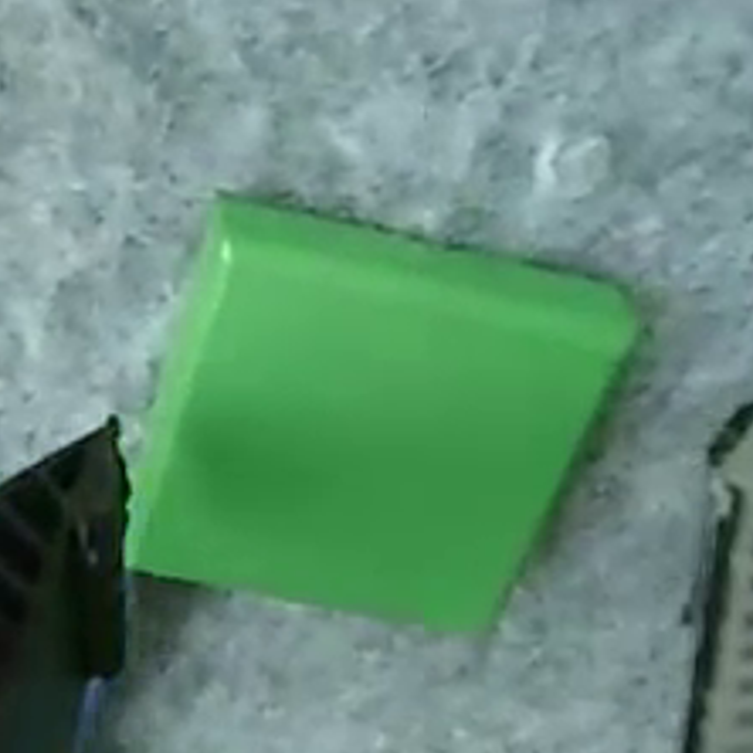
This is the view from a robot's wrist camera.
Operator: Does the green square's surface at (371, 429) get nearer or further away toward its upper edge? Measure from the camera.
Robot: Nearer.
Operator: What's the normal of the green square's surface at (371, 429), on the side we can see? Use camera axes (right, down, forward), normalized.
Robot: [0.08, 0.56, -0.83]
